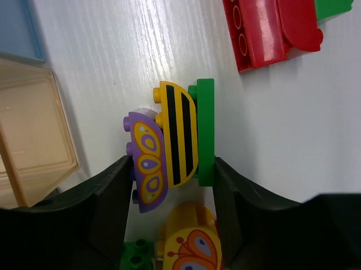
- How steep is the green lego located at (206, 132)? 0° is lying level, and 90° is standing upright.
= 1°.
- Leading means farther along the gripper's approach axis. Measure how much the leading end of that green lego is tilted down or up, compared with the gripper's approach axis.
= 52° up.
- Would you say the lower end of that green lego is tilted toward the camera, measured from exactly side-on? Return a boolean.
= False
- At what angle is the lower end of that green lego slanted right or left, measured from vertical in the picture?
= 1° right.
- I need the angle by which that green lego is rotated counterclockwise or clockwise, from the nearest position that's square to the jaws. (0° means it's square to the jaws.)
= 2° counterclockwise.
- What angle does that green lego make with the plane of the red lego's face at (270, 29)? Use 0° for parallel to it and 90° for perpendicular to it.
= 0°.
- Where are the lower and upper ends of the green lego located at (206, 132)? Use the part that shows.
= (207, 186) and (204, 78)
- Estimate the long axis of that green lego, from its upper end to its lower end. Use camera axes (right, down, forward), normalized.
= [0.04, 0.98, 0.21]
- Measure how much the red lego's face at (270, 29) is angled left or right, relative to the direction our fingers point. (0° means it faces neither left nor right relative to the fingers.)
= 1° left.
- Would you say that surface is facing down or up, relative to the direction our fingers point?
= Up.
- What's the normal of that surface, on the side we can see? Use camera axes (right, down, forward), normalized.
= [-0.01, 0.21, -0.98]
